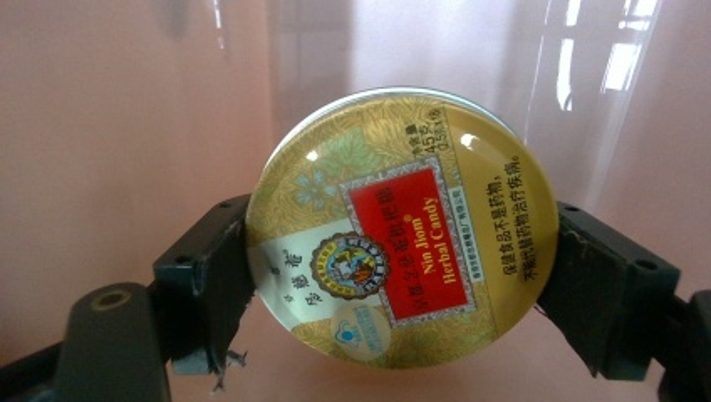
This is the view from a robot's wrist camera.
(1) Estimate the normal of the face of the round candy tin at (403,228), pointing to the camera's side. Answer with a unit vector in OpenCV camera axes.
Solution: [-0.04, 0.32, -0.95]
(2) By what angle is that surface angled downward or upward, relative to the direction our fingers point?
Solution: 1 degree downward
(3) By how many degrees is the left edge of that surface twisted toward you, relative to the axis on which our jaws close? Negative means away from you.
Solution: -3
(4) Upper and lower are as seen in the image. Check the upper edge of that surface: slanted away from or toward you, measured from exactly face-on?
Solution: toward me
